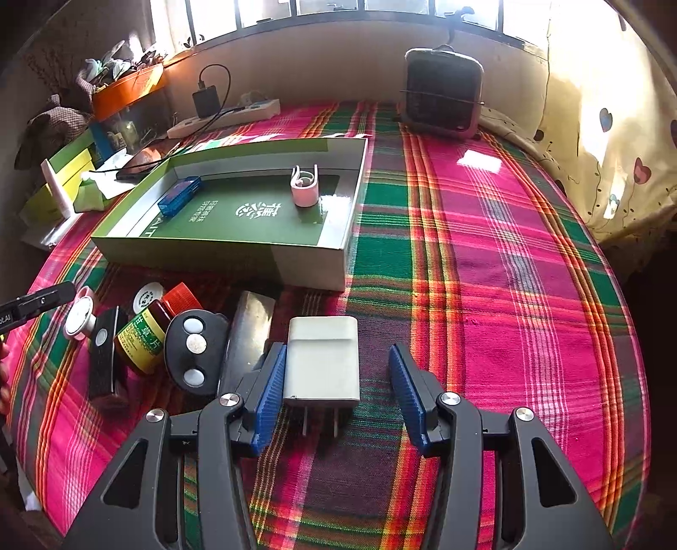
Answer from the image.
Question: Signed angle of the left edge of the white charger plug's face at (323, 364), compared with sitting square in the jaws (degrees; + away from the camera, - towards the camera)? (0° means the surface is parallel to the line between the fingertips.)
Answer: 4

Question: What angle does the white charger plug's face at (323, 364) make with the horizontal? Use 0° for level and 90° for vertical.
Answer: 2 degrees

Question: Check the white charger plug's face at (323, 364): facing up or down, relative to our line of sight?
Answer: Up

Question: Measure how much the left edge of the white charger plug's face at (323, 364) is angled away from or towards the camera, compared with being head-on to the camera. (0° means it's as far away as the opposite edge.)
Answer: Away from the camera by 7 degrees

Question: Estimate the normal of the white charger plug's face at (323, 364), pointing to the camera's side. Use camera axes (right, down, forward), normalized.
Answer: x=-0.06, y=-0.61, z=-0.79

